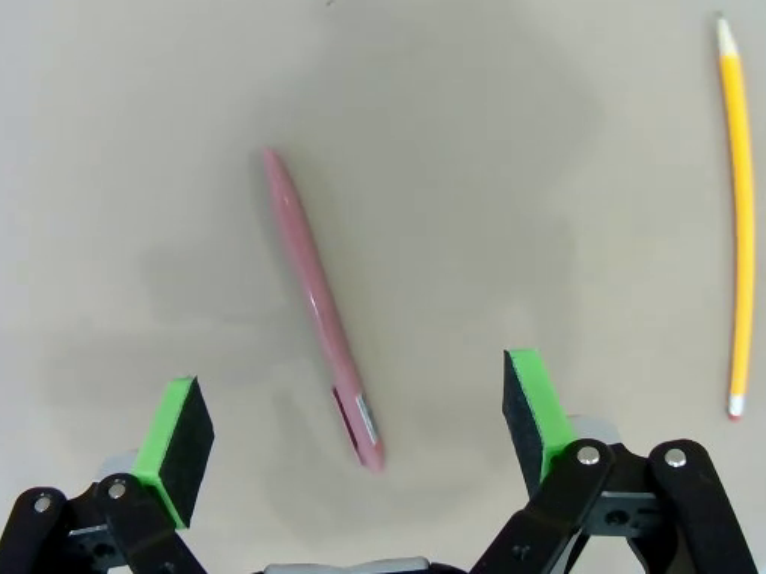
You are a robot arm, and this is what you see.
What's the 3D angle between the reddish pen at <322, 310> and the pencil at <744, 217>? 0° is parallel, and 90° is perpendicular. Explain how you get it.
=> Ends: lower <376, 472>; upper <270, 147>
Axis, upper to lower (right, down, forward): (0.23, 0.87, 0.44)
Other ends: upper <720, 15>; lower <734, 419>
Other axis, lower to upper: (-0.29, -0.85, -0.43)
Result: 3 degrees
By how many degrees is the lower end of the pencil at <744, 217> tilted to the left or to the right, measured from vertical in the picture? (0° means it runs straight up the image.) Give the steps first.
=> Ends: lower <734, 419>; upper <720, 15>
Result: 2 degrees to the right
